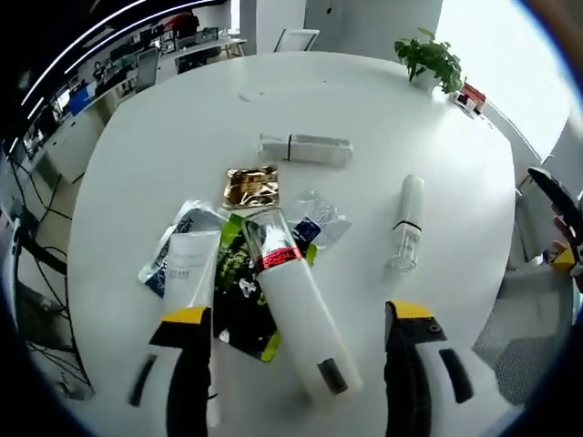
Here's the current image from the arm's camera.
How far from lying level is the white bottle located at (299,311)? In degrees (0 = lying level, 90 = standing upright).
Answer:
0°.
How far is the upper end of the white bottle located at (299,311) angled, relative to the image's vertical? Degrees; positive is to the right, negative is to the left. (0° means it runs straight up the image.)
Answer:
-24
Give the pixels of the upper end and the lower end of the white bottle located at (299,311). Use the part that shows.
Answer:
(258,212) and (345,403)
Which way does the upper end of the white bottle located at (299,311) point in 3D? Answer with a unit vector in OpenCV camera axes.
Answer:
(-0.38, -0.79, 0.47)
